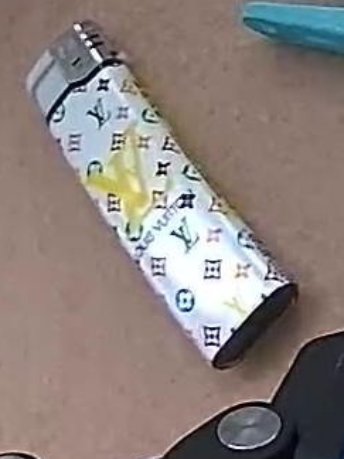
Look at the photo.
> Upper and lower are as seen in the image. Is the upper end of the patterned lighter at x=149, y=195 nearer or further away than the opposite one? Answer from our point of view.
further away
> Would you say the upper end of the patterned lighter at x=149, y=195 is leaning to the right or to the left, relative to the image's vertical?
left
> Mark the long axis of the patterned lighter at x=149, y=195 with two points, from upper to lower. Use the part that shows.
x=49, y=43 and x=261, y=340
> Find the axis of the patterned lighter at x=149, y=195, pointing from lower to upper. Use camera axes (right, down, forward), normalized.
(-0.52, -0.68, 0.51)
